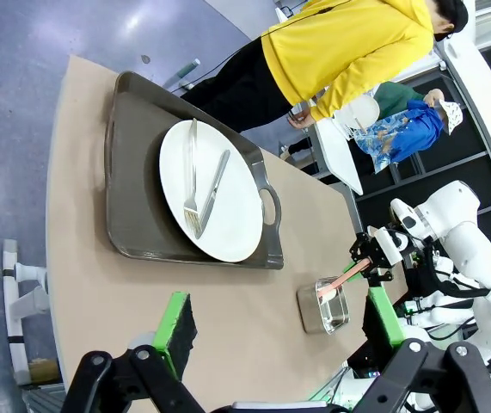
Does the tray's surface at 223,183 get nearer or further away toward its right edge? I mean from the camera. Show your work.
Normal (right, down, forward): [0.74, -0.33, -0.59]
Result: further away

